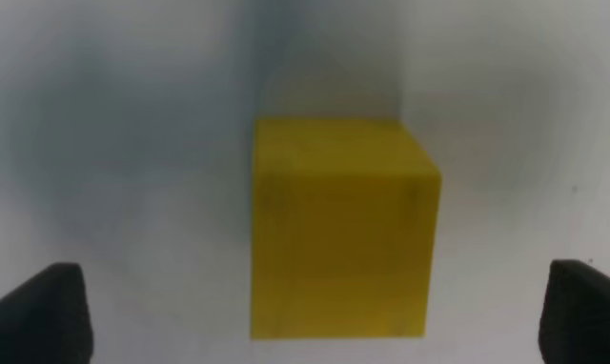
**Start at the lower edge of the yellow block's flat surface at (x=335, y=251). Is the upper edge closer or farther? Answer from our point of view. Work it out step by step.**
Normal (right, down, forward): (0.06, 0.35, -0.94)
Result: closer

